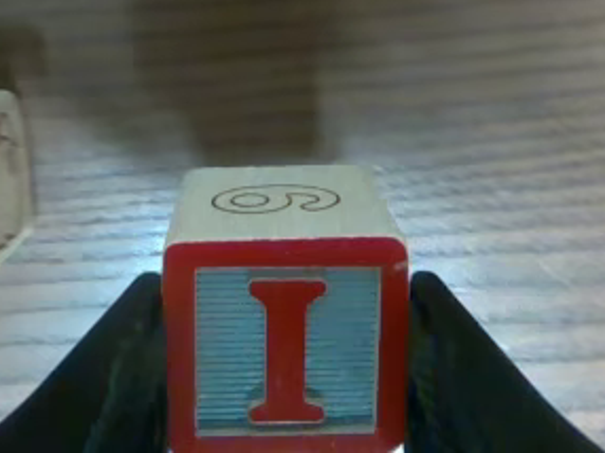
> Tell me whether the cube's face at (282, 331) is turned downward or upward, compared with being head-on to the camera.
Down.
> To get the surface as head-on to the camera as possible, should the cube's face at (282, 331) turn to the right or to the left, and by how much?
0°.
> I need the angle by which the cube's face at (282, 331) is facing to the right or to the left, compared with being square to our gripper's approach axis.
0°.
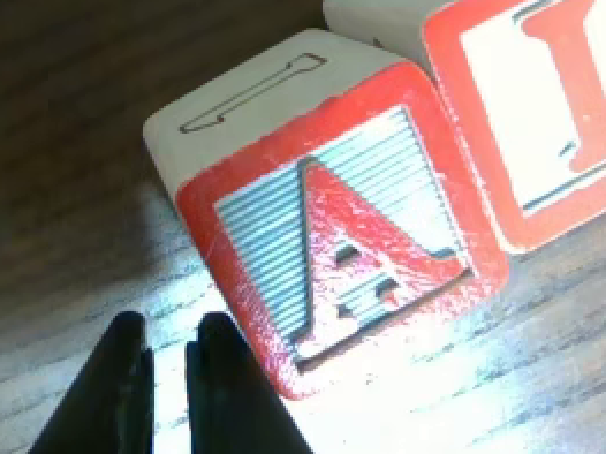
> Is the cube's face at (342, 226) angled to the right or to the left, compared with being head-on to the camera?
Right.
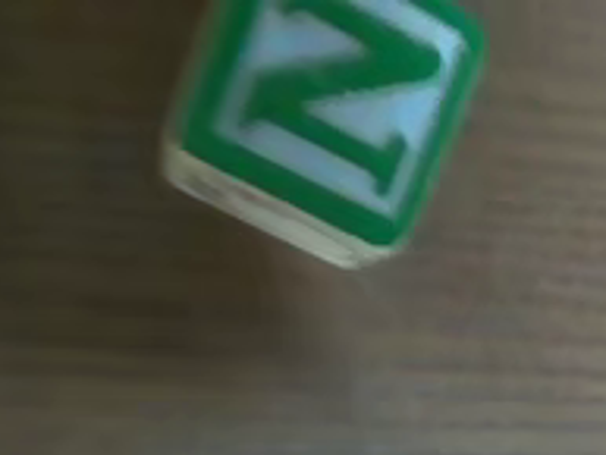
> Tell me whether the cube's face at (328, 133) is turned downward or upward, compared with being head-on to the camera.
Up.
